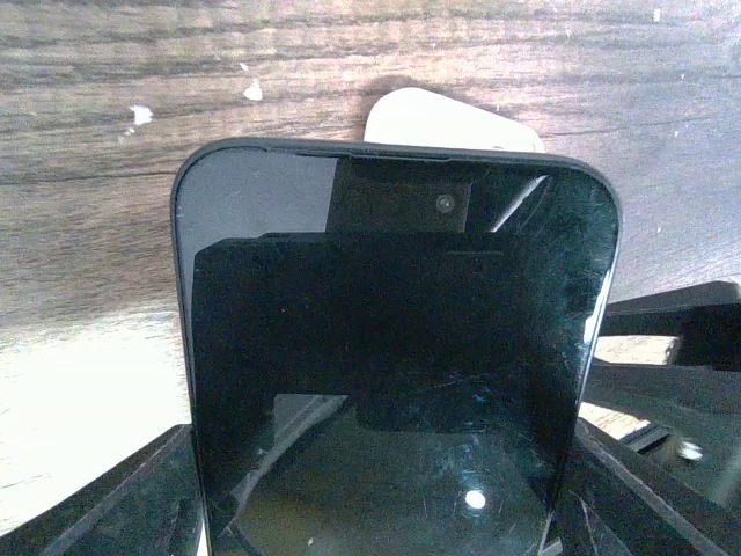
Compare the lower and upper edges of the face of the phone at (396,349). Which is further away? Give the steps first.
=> Normal (right, down, forward): x=0.00, y=0.26, z=-0.96
Result: the lower edge
